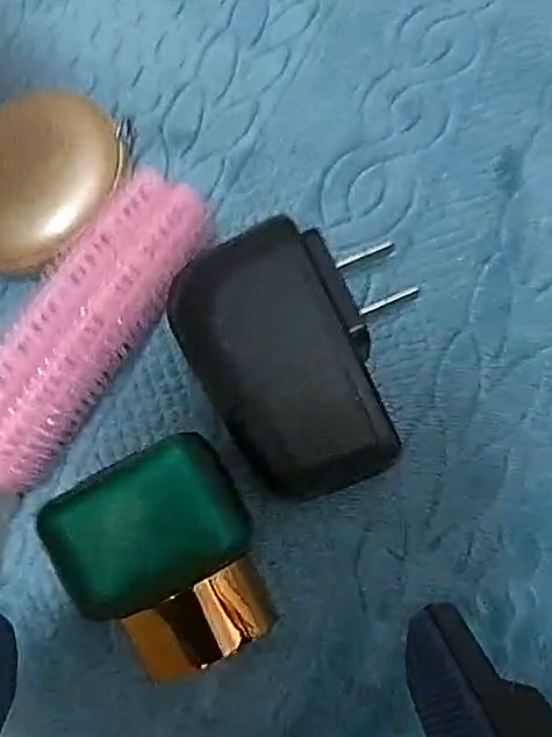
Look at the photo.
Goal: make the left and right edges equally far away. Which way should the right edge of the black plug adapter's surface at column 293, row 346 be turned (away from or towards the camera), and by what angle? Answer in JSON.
{"turn": "away", "degrees": 4}
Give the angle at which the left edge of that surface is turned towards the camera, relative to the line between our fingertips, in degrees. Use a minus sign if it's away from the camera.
-10
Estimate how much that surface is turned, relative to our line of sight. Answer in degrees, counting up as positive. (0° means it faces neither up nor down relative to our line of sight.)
16
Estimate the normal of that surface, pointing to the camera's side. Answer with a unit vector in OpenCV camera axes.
[-0.09, -0.25, -0.96]
